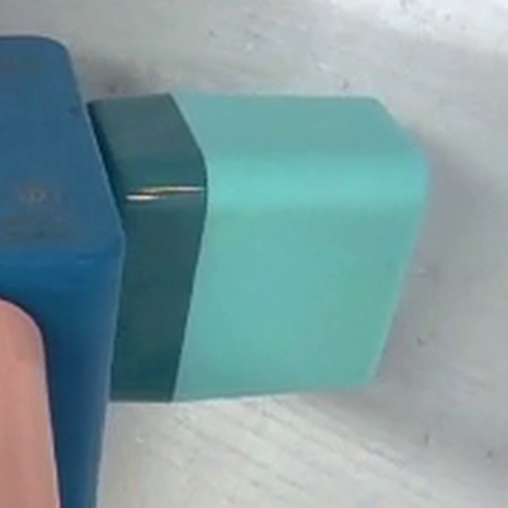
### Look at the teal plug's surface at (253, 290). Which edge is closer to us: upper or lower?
Upper

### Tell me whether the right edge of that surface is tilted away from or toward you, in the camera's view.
Away

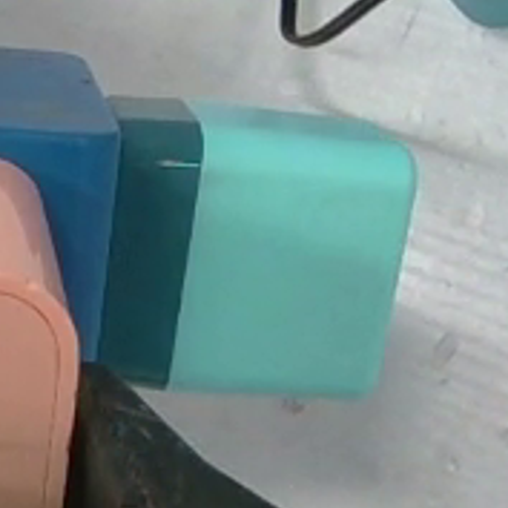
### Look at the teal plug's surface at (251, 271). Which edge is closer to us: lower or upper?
Upper

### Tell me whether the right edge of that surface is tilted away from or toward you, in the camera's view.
Away

